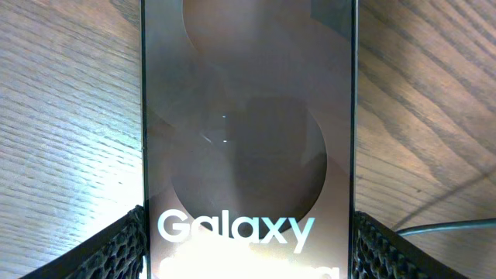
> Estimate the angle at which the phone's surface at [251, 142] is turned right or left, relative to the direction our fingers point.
0°.
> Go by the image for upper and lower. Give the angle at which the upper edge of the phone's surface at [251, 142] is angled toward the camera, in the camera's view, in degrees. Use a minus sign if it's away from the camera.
4
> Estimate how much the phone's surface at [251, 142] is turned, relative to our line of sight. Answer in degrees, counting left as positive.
-1
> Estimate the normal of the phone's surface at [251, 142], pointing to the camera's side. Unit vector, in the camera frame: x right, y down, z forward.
x=0.00, y=0.06, z=-1.00
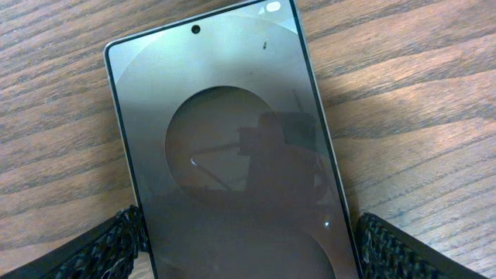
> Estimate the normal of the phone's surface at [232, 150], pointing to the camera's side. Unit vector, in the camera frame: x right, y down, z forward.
x=-0.06, y=-0.03, z=-1.00
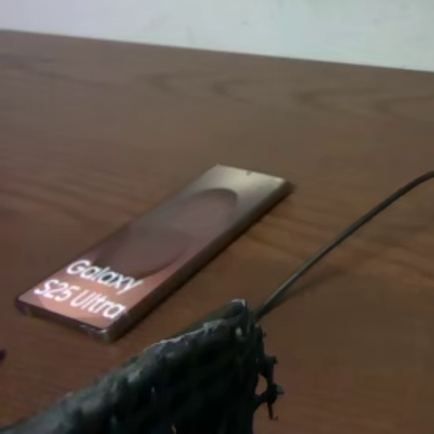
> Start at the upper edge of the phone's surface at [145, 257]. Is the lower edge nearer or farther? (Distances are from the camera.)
Nearer.
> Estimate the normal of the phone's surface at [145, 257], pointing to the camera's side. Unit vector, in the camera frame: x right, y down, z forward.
x=-0.26, y=-0.79, z=-0.55
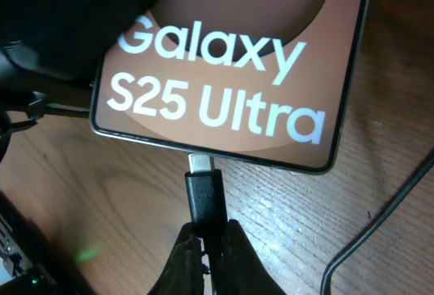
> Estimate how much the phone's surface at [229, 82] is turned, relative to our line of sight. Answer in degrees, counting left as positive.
3
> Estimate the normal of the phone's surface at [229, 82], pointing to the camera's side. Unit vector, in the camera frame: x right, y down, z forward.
x=-0.10, y=0.04, z=-0.99
